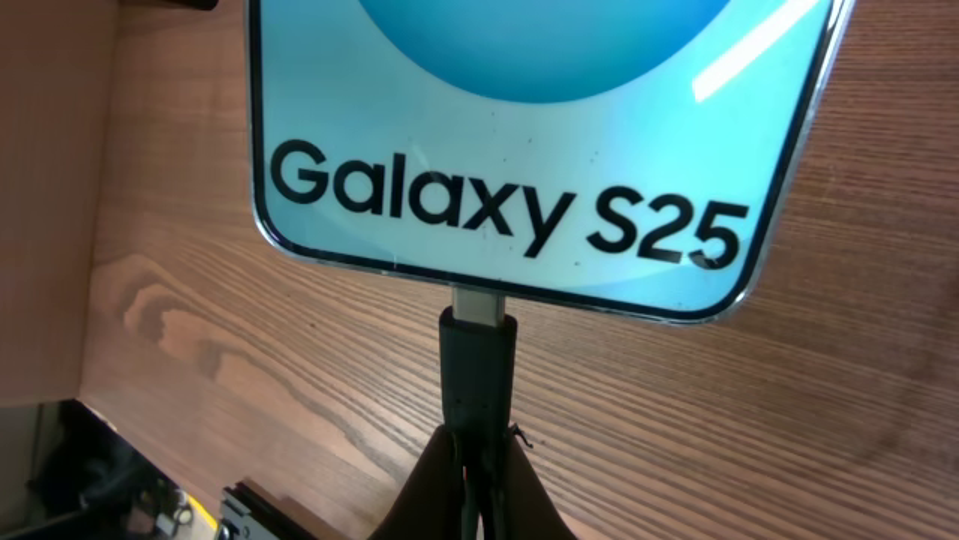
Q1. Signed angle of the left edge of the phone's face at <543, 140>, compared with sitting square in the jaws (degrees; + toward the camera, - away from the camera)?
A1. -8

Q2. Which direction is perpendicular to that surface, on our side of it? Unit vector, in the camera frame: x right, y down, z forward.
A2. x=-0.13, y=0.30, z=-0.95

